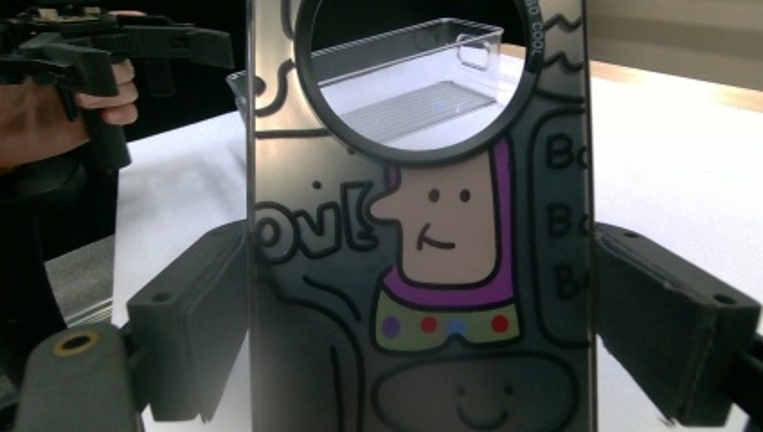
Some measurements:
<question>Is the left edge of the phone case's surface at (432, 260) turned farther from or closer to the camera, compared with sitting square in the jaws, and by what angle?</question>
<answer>2° farther from the camera</answer>
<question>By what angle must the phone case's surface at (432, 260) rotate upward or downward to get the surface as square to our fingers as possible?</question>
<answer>turn it 19° downward</answer>
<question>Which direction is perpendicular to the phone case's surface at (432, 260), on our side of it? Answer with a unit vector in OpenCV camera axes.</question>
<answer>(-0.03, -0.02, -1.00)</answer>
